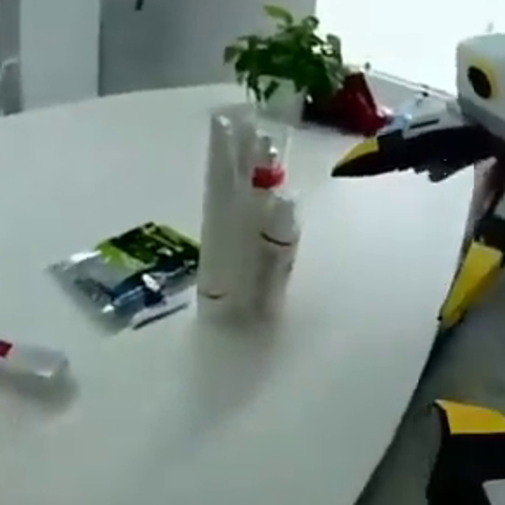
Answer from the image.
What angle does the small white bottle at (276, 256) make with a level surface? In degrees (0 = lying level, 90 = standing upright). 86 degrees
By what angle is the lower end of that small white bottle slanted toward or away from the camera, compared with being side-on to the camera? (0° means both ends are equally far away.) 31 degrees away
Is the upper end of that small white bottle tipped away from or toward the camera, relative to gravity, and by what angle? 3 degrees away
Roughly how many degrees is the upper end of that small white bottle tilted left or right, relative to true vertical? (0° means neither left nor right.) 2 degrees left
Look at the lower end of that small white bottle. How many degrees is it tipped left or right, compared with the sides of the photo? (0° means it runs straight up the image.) 10 degrees left
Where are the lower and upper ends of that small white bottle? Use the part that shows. (265, 318) and (285, 194)
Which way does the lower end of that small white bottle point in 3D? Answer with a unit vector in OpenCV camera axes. [-0.11, 0.86, 0.50]
